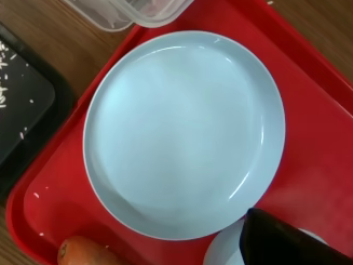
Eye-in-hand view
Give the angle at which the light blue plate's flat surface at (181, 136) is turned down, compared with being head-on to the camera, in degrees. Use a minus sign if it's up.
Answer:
14
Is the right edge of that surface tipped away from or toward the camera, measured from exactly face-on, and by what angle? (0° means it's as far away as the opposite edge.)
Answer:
24° away from the camera
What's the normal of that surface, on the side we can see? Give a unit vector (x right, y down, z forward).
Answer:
[0.39, 0.21, -0.90]
